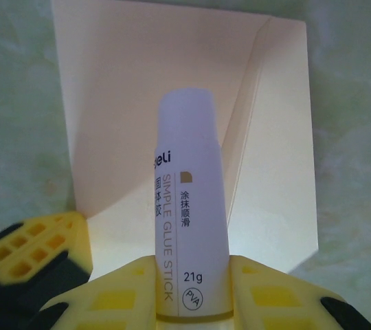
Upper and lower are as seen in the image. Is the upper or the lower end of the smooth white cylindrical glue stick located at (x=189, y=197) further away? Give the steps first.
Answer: Ends: lower (x=191, y=317); upper (x=187, y=88)
Axis, upper to lower (right, down, forward): (0.02, 0.95, -0.30)
Result: the upper end
